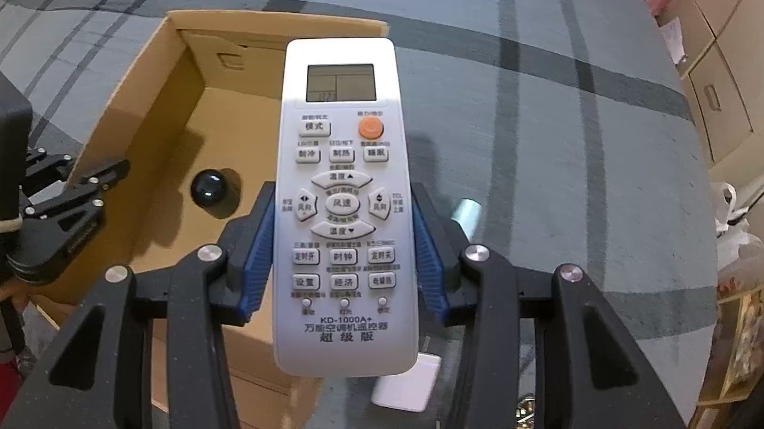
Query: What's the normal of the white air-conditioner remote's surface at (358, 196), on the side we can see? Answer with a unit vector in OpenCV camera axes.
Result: x=0.08, y=-0.16, z=-0.98
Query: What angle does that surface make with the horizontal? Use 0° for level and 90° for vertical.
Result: 6 deg
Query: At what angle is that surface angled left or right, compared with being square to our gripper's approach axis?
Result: 3 deg left
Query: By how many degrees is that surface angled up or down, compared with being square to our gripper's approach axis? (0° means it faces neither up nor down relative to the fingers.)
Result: 43 deg up
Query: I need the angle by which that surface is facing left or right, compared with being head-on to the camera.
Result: 1 deg right
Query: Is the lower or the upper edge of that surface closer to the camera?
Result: The lower edge
